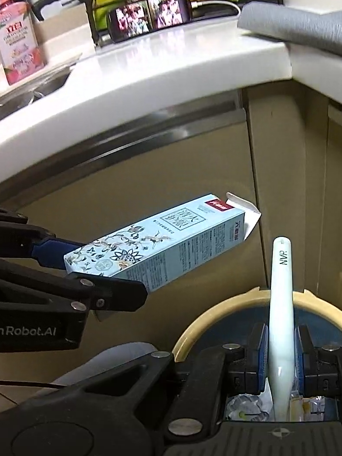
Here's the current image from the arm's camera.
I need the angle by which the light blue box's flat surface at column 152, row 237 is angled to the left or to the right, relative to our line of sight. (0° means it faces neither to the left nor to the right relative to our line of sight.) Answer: 4 degrees left
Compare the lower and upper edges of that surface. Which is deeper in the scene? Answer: Upper
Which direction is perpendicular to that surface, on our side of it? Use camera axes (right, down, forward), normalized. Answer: [0.00, -0.85, -0.53]
